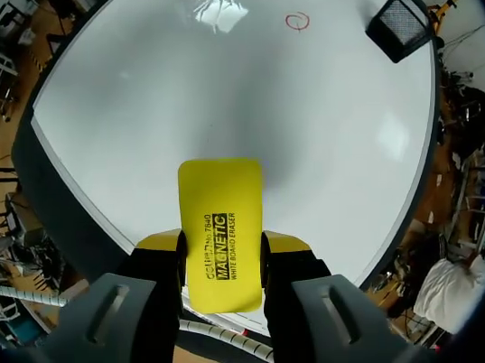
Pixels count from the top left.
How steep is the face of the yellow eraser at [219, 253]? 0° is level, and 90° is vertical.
6°
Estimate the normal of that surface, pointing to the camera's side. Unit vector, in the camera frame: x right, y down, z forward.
x=0.09, y=-0.01, z=-1.00
